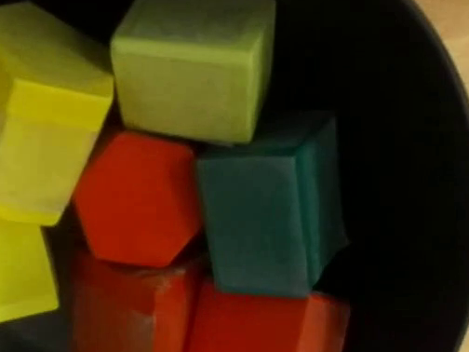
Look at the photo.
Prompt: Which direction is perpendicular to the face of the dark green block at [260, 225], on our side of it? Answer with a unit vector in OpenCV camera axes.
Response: [-0.33, 0.37, -0.87]

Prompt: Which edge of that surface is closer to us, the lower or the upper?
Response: The upper edge

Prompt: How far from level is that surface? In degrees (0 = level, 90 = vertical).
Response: 36°

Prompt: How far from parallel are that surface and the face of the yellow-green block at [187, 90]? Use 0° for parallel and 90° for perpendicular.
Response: 17°

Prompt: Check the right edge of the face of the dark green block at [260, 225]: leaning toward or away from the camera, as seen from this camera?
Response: Toward the camera

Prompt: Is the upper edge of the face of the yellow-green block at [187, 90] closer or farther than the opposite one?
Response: Closer

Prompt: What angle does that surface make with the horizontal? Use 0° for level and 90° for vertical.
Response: 39°

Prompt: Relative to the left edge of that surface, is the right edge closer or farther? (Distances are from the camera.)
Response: Closer

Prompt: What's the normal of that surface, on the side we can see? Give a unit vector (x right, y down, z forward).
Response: [-0.22, 0.63, -0.75]

